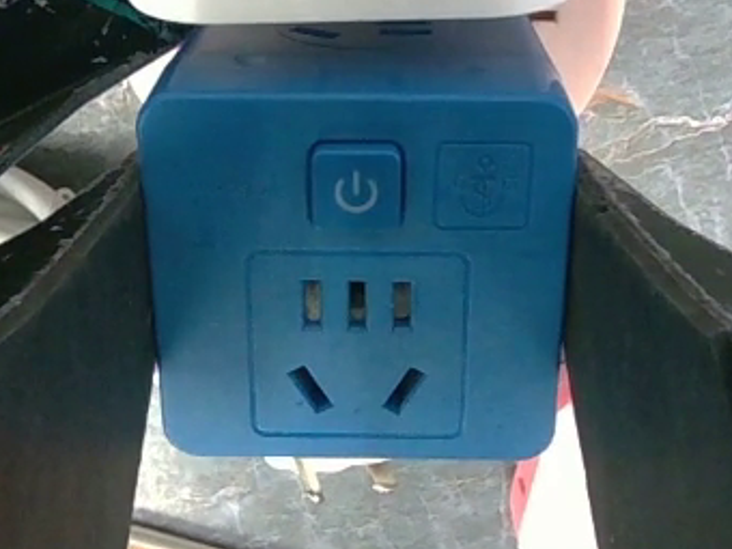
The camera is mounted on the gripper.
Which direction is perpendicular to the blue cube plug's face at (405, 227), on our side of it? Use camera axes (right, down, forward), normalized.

[-0.02, 0.48, -0.88]

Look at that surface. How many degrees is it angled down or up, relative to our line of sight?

down by 26 deg

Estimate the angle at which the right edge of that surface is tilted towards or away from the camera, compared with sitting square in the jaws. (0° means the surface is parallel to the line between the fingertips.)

towards the camera by 1 deg

